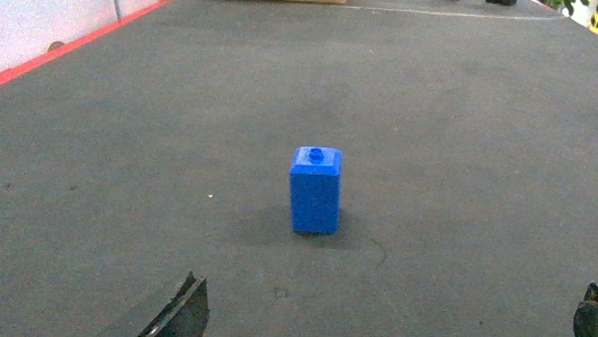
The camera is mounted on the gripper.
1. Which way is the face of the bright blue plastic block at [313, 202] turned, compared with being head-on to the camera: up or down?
down
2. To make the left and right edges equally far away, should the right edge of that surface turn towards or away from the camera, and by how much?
turn it away from the camera by 7°
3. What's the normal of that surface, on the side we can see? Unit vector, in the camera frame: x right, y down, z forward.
[-0.13, 0.52, -0.84]
